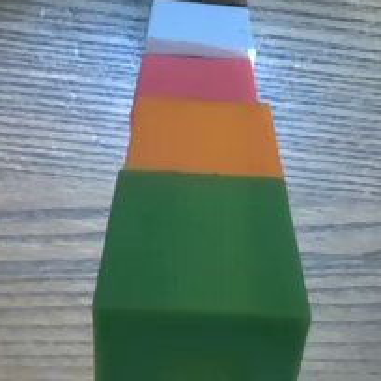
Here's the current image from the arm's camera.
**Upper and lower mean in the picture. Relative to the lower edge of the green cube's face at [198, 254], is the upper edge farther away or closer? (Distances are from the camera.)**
farther away

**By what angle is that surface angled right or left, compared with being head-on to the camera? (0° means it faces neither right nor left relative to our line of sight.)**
5° right

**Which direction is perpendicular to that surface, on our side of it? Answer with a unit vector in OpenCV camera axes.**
(0.05, -0.73, -0.68)

